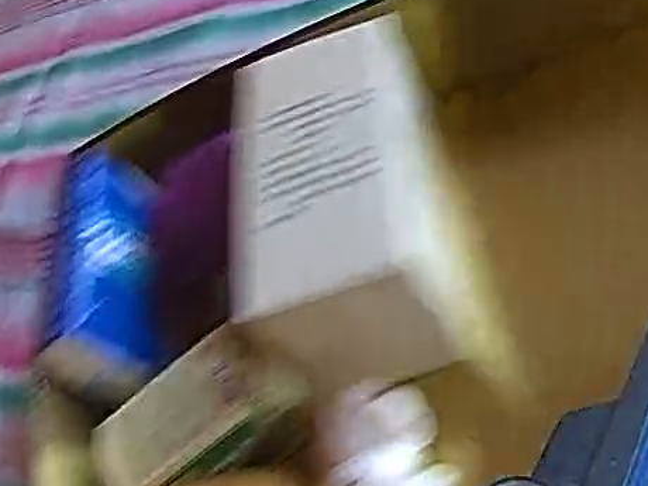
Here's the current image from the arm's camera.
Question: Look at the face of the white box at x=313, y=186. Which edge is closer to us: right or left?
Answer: Right.

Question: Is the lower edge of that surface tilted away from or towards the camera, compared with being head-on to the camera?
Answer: Towards.

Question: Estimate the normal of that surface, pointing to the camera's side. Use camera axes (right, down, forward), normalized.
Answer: [-0.42, -0.53, -0.74]

